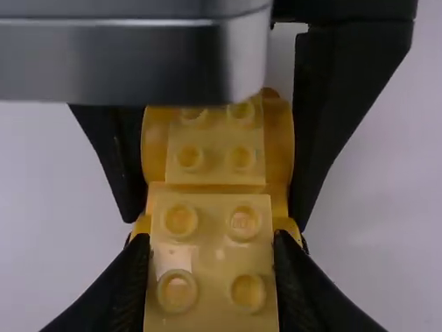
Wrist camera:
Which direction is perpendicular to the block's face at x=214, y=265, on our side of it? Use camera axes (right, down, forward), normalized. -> (-0.01, -0.35, -0.93)
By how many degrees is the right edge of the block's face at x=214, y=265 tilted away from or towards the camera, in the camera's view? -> 2° towards the camera
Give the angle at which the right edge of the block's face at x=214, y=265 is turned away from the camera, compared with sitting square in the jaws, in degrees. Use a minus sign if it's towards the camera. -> -2
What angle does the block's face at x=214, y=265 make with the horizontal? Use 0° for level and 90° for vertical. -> 2°
